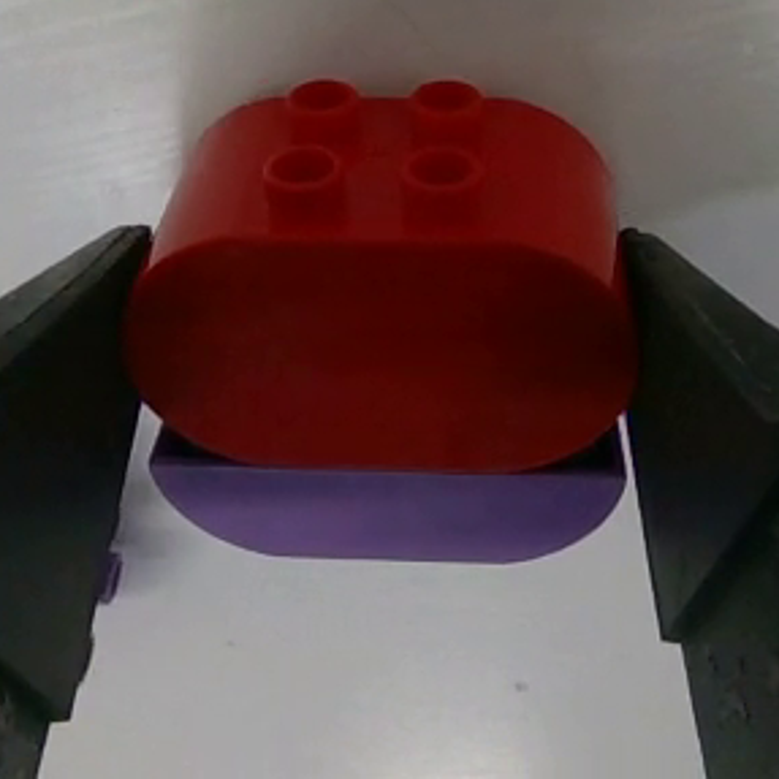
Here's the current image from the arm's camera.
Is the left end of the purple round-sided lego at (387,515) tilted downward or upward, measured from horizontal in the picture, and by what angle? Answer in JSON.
{"direction": "up", "degrees": 3}
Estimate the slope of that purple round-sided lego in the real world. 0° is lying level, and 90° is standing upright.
0°
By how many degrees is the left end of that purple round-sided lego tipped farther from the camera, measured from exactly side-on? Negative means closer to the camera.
6
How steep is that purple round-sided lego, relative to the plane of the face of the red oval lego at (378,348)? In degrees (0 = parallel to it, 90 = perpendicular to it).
0°
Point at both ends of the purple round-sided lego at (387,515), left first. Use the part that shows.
(146,503) and (627,525)
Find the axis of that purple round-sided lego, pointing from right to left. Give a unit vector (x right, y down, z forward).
x=-0.99, y=-0.04, z=0.10
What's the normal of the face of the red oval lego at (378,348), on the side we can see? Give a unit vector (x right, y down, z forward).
x=-0.10, y=0.68, z=-0.72
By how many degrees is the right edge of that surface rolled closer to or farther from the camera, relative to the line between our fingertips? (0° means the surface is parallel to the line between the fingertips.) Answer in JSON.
{"direction": "closer", "degrees": 4}
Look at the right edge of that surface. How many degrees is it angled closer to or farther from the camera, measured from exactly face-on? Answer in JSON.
{"direction": "closer", "degrees": 8}
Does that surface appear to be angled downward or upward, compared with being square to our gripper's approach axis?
Up
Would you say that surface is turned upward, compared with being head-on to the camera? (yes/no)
No
